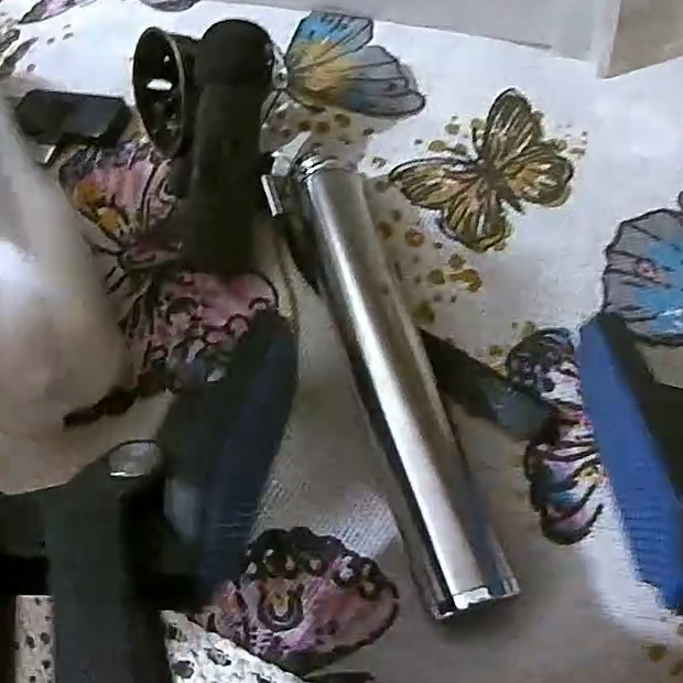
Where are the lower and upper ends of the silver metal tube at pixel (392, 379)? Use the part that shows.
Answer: (486, 607) and (307, 145)
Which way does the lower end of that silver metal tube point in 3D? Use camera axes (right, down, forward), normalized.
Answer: [0.27, 0.82, -0.51]
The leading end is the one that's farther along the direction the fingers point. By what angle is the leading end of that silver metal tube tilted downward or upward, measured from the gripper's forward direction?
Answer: upward by 30°
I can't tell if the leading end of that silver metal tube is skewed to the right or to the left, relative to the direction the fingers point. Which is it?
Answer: to the left
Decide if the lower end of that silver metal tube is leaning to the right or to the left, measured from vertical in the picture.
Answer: to the right
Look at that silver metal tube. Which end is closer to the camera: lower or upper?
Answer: the lower end
